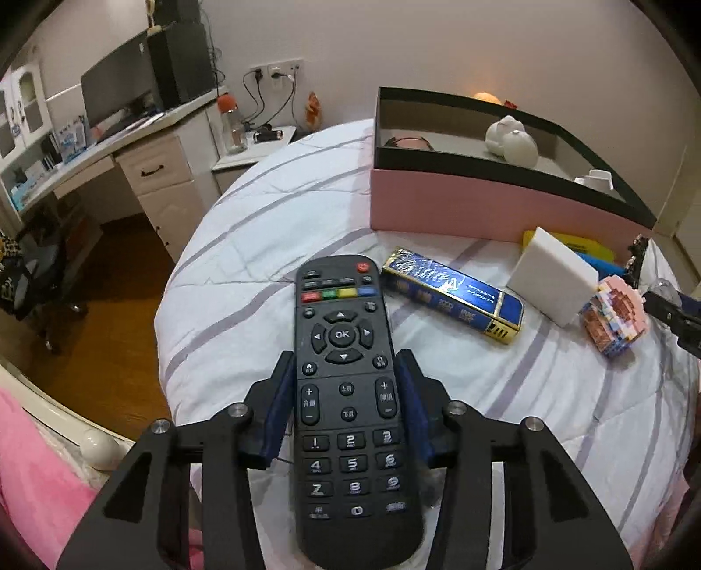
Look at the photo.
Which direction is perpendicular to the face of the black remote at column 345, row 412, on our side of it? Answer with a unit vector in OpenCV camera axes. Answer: [-0.04, -0.63, -0.77]
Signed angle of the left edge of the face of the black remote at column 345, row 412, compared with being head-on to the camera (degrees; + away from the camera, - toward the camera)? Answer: 3
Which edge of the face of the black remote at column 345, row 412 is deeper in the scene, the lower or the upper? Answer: upper
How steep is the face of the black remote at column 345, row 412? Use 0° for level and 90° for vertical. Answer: 1°
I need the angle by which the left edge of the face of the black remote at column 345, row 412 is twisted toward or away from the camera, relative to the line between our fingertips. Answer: away by 4°
